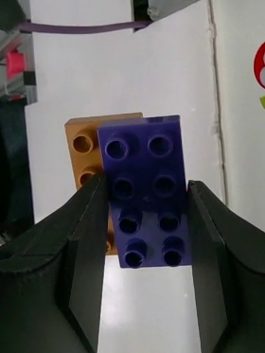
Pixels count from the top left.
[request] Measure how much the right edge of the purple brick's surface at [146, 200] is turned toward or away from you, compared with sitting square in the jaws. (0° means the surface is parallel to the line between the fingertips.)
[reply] 5° toward me
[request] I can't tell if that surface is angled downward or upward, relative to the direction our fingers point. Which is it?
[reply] upward
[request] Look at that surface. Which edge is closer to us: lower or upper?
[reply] the upper edge
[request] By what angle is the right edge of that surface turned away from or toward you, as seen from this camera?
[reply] 6° toward me
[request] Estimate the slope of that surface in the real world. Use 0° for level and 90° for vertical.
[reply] 50°
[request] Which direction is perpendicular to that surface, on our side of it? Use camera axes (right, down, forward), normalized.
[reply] [-0.13, 0.37, -0.92]
